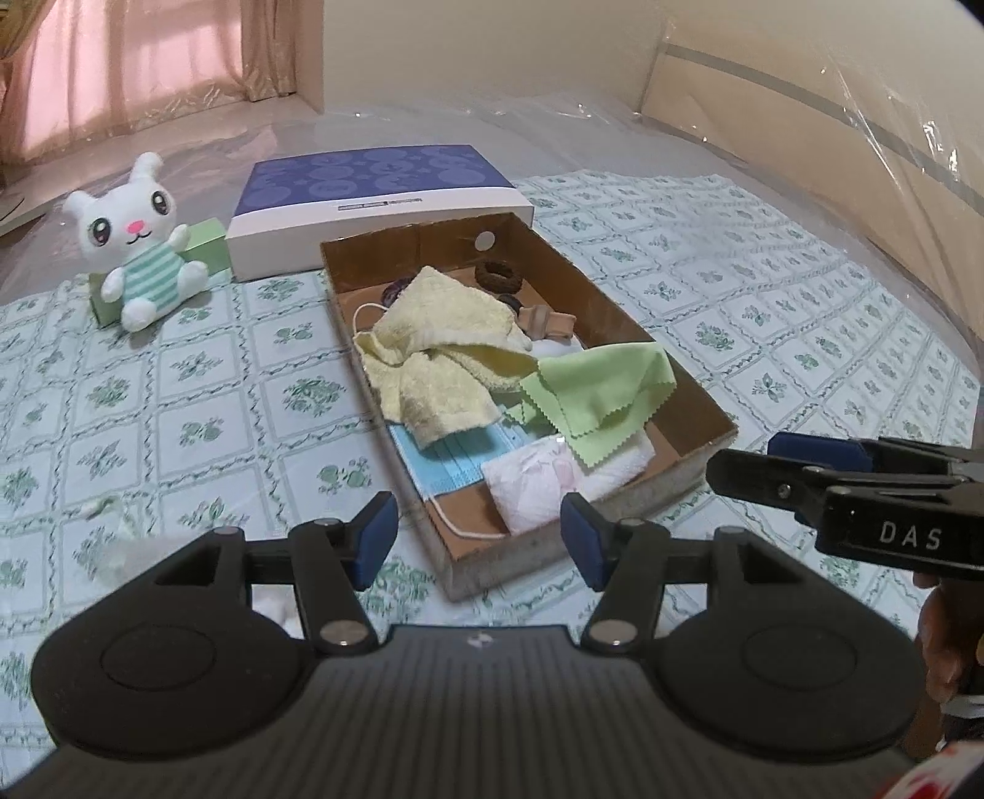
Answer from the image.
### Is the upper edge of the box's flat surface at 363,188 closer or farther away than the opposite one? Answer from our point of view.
Farther away.

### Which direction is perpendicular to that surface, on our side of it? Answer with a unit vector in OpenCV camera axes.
[0.10, -0.67, -0.74]

